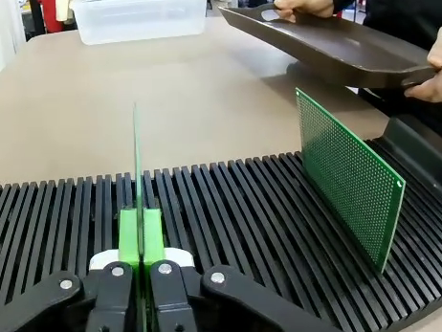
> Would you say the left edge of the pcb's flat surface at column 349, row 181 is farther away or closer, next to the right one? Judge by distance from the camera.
Farther away.
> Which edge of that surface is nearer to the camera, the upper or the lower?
Upper.
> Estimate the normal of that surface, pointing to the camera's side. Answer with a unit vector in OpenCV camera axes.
[-0.94, 0.32, -0.12]
